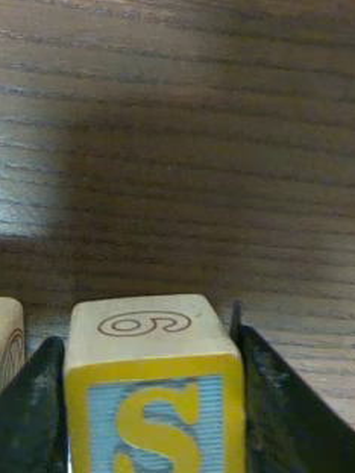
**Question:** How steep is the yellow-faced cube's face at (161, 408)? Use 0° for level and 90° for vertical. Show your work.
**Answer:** Normal (right, down, forward): x=0.14, y=0.13, z=-0.98
Up: x=0.12, y=0.20, z=-0.97
Result: 4°.

